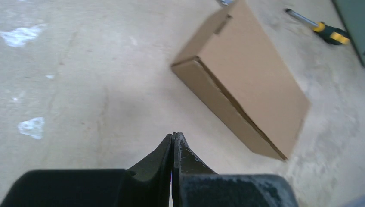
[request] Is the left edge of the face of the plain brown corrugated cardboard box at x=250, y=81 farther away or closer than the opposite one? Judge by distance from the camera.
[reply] Closer
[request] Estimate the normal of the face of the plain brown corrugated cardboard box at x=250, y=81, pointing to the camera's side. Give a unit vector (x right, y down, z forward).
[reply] (0.51, -0.02, -0.86)
